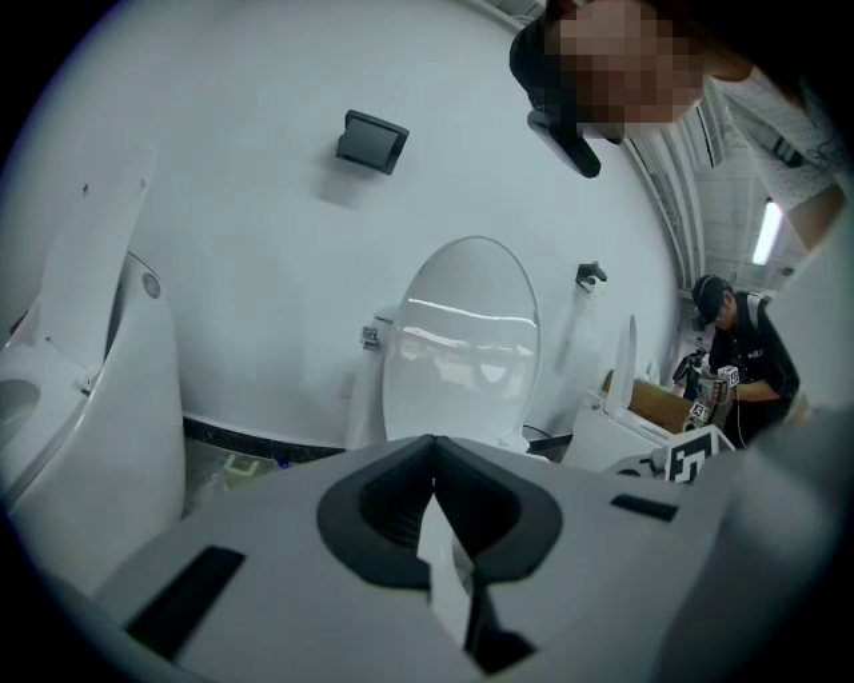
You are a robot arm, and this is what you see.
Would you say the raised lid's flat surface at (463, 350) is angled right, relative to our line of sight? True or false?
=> true
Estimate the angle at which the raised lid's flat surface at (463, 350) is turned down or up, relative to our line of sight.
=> down by 6 degrees
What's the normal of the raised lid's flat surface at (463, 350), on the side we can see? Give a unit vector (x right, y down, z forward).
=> (0.39, 0.05, -0.92)
